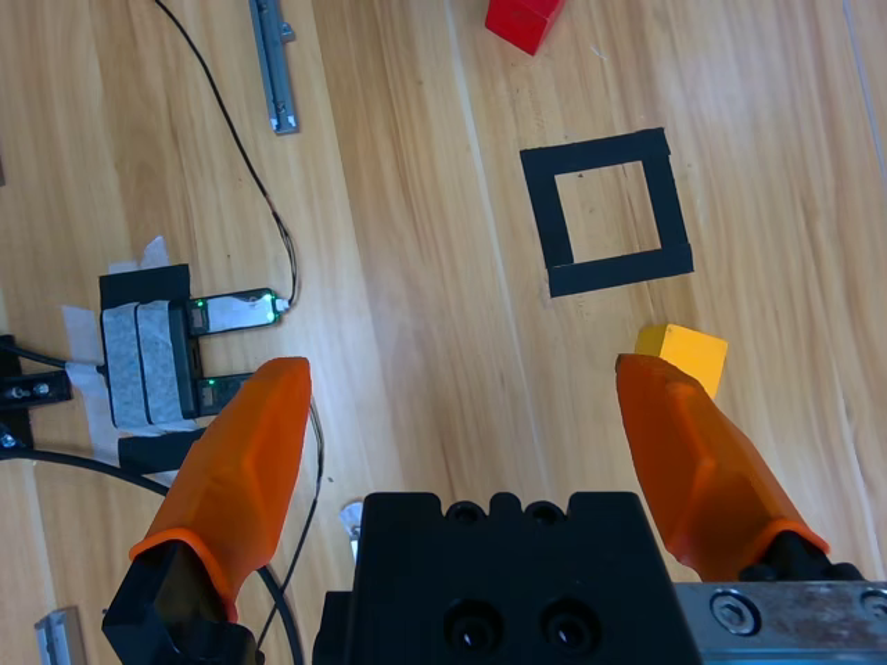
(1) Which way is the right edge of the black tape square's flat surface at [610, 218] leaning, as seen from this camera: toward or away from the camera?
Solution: away
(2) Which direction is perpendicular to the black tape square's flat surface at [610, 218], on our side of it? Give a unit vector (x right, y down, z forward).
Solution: [0.07, -0.06, -1.00]
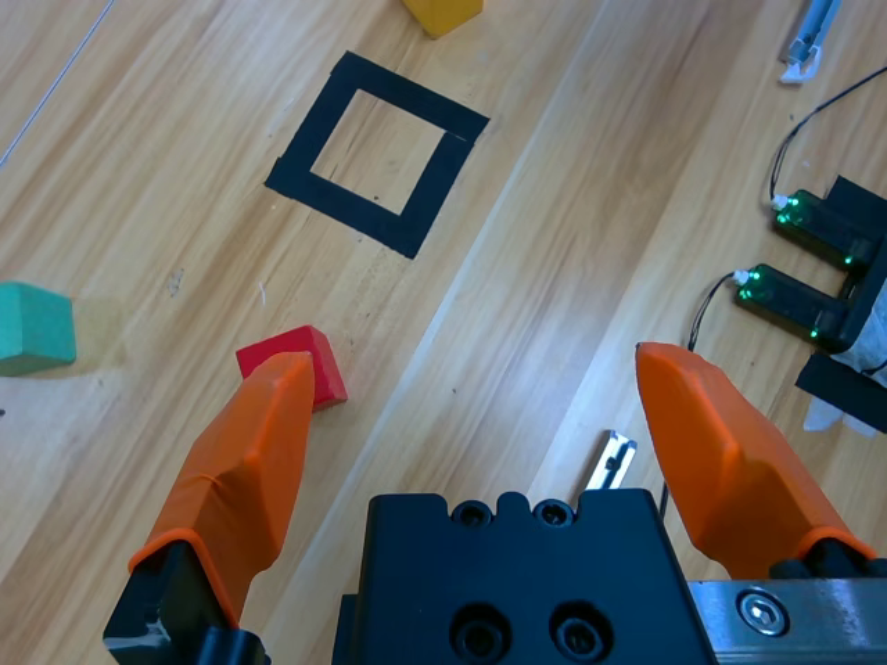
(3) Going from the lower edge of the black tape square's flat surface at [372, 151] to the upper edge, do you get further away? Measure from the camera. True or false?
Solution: true
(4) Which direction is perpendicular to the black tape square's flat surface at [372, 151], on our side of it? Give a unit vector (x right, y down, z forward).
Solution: [-0.01, -0.17, -0.99]
